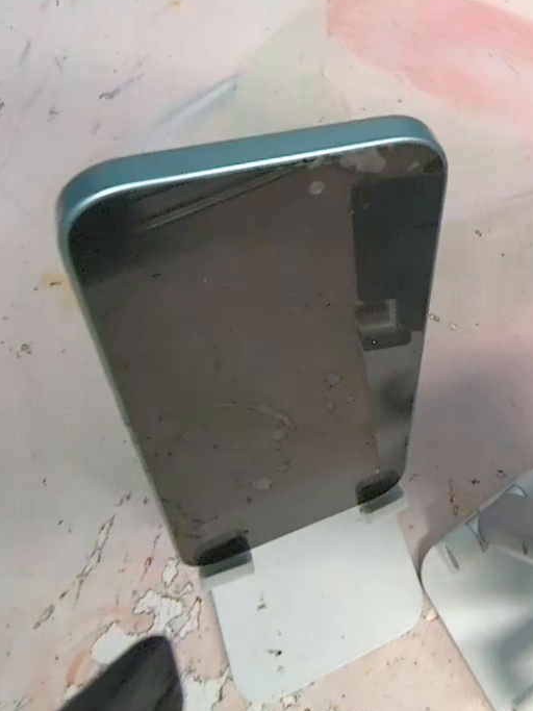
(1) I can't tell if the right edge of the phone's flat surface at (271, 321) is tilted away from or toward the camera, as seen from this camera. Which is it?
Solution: Away from the camera.
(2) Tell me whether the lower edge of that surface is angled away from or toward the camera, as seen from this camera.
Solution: Away from the camera.
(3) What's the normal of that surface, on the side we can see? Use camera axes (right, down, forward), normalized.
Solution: [0.27, 0.77, -0.58]
